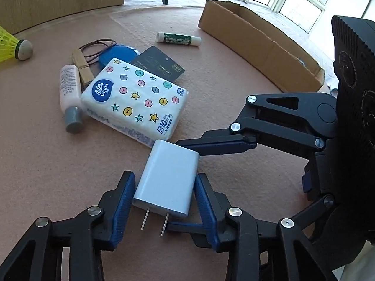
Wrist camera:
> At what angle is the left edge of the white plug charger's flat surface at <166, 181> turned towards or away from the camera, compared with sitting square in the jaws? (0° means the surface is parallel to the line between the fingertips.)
9° towards
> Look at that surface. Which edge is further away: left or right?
Right
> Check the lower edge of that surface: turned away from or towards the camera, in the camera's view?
Towards
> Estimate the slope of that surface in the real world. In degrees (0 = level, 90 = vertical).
3°
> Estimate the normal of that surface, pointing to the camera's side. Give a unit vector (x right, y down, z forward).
(0.27, -0.50, -0.82)
